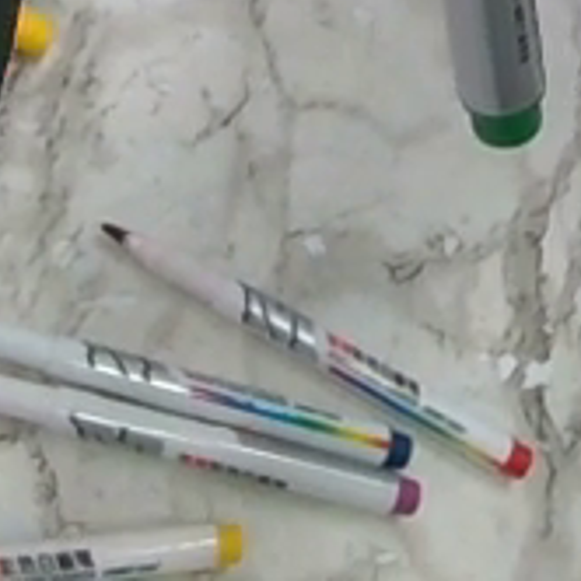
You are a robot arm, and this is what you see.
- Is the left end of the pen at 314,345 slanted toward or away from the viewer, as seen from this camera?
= toward the viewer
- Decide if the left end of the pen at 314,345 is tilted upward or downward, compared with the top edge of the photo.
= upward
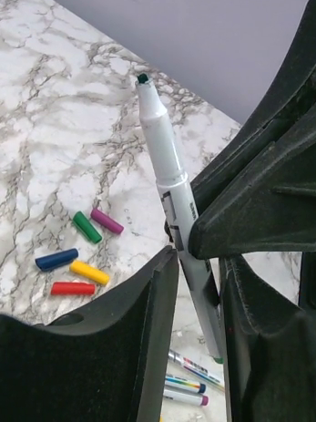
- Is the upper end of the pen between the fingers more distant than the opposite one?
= no
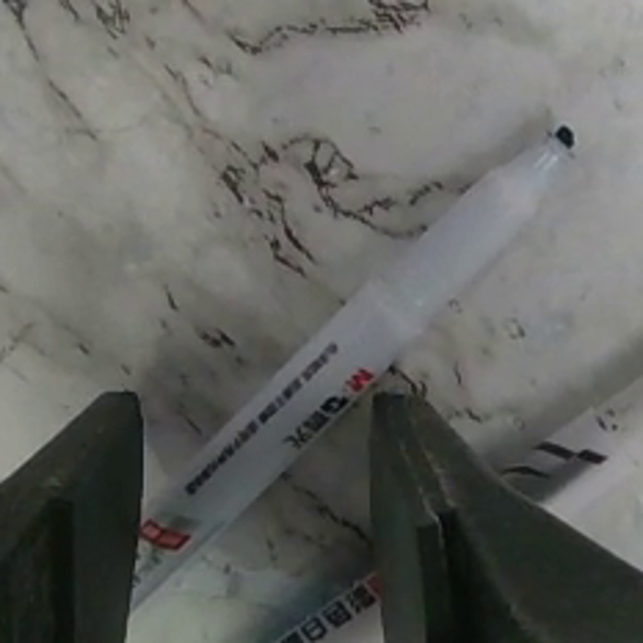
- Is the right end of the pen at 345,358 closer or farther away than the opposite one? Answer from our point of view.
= closer
